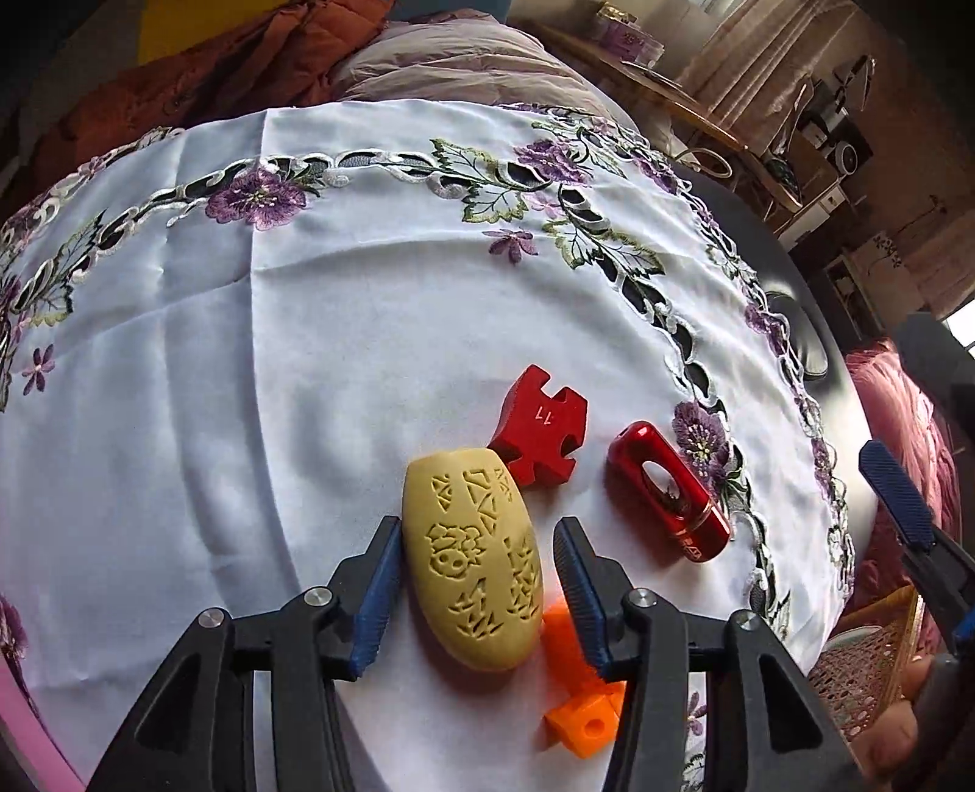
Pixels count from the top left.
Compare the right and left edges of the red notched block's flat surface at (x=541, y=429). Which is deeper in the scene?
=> The right edge.
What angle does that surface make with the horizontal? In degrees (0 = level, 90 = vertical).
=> 2 deg.
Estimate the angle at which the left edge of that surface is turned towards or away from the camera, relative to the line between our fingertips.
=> Towards the camera by 16 deg.
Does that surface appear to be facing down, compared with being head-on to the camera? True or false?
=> False.
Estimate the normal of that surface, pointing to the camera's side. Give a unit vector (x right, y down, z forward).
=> [0.31, -0.43, -0.85]
